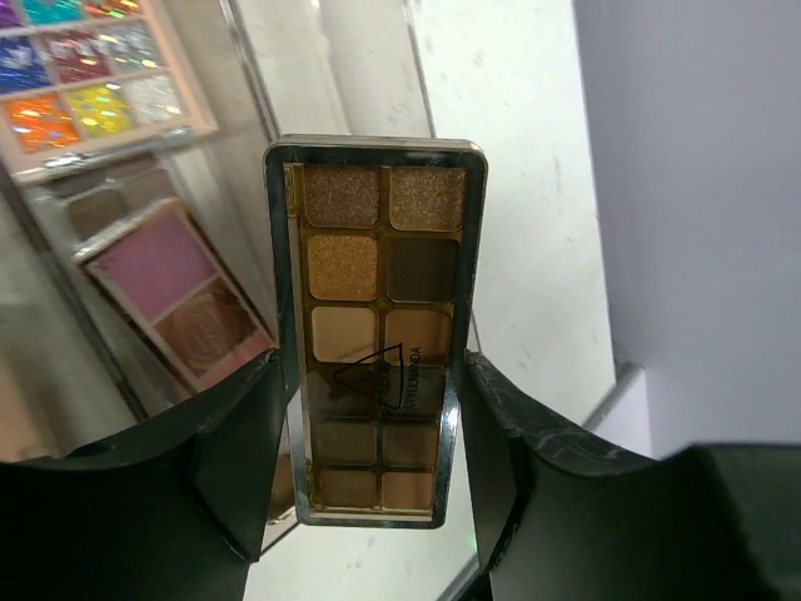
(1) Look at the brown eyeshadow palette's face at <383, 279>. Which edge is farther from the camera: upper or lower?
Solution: lower
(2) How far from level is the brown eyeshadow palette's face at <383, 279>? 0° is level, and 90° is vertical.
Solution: 42 degrees
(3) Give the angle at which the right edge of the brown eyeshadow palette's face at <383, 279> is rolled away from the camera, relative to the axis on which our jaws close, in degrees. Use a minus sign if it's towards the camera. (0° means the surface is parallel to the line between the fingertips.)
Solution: 2
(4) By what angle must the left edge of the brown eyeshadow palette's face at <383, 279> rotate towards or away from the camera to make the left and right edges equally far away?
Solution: 0 degrees
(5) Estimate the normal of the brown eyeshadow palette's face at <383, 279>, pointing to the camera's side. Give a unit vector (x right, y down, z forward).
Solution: [0.04, 0.46, -0.89]
